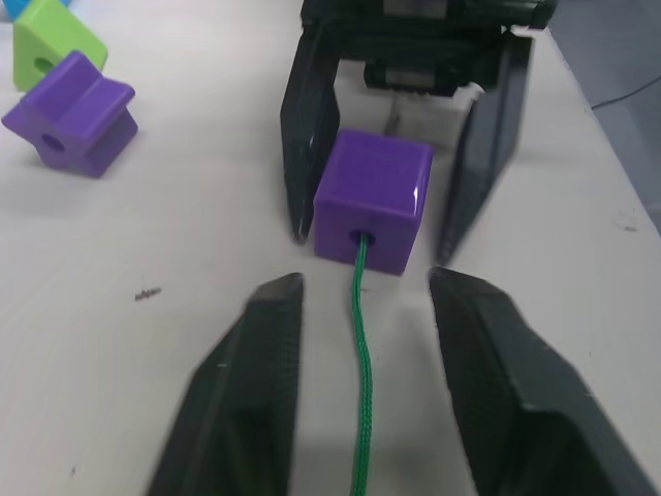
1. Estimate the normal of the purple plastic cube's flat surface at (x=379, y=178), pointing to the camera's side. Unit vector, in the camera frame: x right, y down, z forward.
(-0.02, -0.52, -0.85)
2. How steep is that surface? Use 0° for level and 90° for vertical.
5°
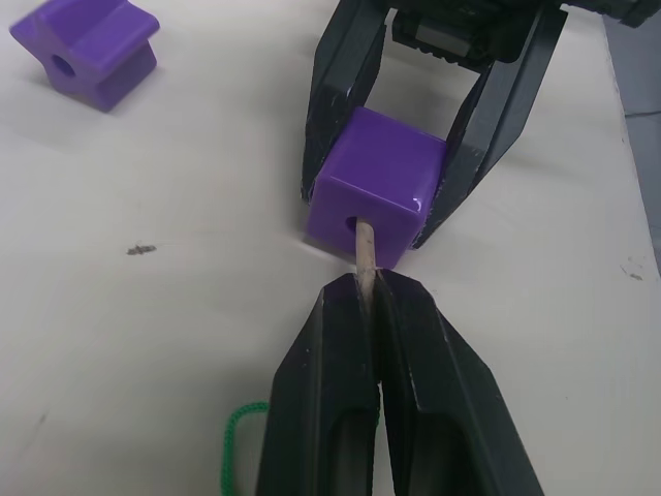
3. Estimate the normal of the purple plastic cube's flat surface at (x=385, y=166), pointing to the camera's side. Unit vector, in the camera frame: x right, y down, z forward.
(0.13, -0.50, -0.86)
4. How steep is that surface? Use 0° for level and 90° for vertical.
1°
